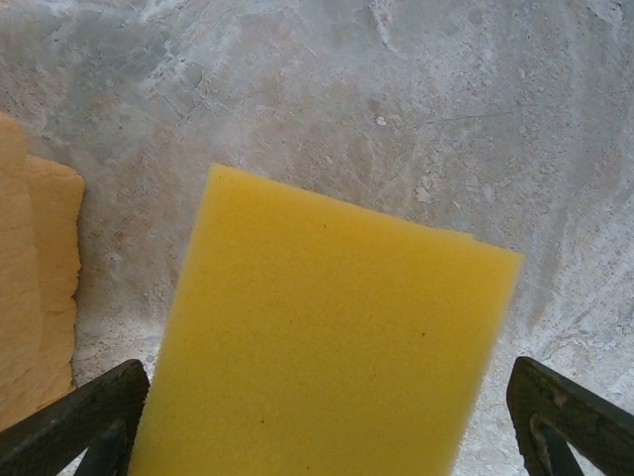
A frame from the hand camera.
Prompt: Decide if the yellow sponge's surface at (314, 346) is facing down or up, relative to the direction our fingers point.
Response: Up.

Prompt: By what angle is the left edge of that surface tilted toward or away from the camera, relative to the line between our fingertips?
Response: Toward by 2°.

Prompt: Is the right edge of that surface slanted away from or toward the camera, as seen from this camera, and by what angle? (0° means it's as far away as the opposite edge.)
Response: 0°.

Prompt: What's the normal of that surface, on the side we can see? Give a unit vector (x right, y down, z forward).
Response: x=0.01, y=-0.02, z=-1.00

